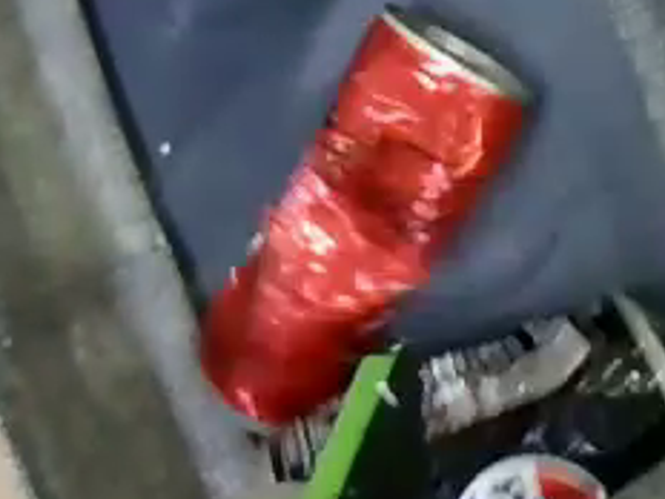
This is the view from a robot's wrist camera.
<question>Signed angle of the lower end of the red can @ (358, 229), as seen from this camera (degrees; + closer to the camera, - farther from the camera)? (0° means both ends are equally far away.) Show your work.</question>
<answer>Ends: lower (240, 412); upper (480, 49)
Axis, upper to lower (right, down, forward): x=-0.50, y=0.75, z=0.43
Result: -25</answer>
